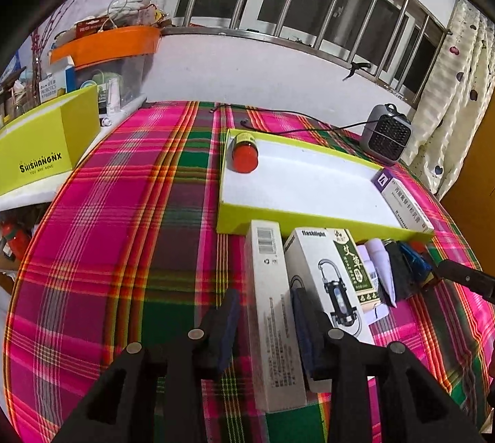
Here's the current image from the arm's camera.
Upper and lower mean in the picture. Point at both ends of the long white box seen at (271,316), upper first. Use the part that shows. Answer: (261,219) and (280,411)
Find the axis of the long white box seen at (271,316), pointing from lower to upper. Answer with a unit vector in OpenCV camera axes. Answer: [-0.02, -0.70, 0.71]
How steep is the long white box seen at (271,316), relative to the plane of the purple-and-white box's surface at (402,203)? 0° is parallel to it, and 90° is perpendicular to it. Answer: 3°
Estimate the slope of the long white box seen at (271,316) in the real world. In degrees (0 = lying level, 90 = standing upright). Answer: 2°
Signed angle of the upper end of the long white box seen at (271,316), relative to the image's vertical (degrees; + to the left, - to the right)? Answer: 6
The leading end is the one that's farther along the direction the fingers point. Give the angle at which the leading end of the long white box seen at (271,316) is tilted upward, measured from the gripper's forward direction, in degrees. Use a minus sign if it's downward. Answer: 34
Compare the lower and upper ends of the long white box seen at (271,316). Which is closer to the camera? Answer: The lower end
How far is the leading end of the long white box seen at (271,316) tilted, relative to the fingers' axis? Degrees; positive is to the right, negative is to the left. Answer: -5
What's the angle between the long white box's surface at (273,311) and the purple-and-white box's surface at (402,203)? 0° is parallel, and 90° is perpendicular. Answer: 83°
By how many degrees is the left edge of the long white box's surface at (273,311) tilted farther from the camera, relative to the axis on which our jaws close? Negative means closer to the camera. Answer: -11
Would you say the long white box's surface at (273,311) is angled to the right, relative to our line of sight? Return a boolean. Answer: True
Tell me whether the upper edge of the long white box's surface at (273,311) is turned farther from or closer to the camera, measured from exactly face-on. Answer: Farther from the camera
